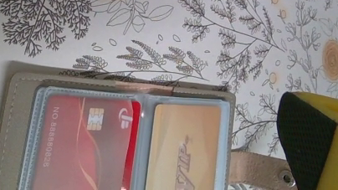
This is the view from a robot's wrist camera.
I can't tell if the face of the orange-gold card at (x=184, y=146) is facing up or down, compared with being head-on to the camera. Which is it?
down

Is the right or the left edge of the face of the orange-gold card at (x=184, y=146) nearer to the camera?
the left edge

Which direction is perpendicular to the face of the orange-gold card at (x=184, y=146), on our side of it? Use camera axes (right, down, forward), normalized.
x=0.63, y=0.18, z=-0.76

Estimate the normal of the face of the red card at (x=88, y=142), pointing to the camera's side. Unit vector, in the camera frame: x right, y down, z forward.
x=0.62, y=0.18, z=-0.77

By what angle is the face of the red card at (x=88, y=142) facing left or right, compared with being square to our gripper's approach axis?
right by 35 deg

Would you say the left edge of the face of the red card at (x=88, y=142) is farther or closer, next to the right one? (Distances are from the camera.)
closer

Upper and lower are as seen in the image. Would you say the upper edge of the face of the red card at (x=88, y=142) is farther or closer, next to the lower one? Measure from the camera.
closer

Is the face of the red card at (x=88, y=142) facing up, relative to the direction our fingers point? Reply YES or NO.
YES

